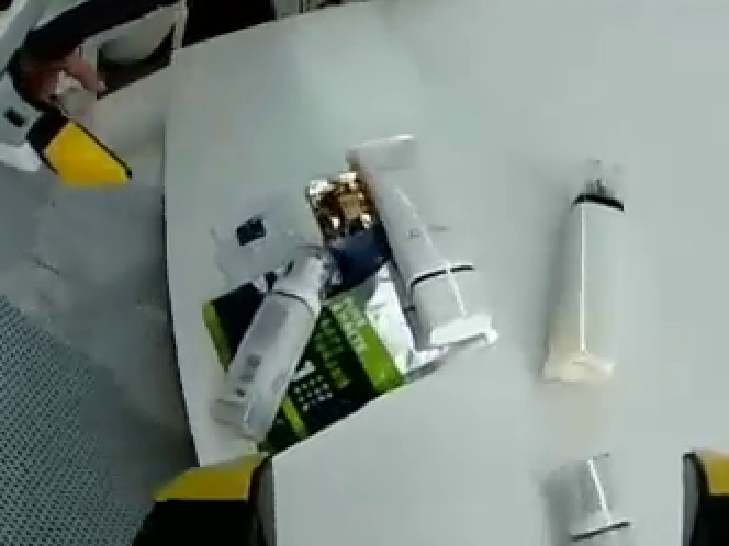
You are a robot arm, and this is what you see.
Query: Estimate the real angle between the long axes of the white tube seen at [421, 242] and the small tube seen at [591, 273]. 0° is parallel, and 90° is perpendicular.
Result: 36°.
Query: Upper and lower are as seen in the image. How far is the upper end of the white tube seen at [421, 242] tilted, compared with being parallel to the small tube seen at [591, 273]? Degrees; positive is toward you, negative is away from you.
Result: -7
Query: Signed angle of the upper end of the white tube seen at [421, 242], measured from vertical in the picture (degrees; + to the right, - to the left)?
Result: -23
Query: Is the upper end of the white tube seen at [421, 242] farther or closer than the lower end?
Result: Farther.
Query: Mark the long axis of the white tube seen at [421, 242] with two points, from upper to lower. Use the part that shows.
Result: [378, 139] and [465, 345]
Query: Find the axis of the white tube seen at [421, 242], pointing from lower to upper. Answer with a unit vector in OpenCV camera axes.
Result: [-0.23, -0.75, 0.62]
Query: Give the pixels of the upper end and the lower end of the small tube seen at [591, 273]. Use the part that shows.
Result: [601, 163] and [576, 383]
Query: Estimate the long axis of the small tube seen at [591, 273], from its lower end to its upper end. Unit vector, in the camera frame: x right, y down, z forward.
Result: [0.36, -0.81, 0.46]
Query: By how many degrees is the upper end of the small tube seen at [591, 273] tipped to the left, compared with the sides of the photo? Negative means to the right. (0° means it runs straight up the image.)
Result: -7
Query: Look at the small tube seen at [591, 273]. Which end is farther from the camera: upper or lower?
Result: Upper.
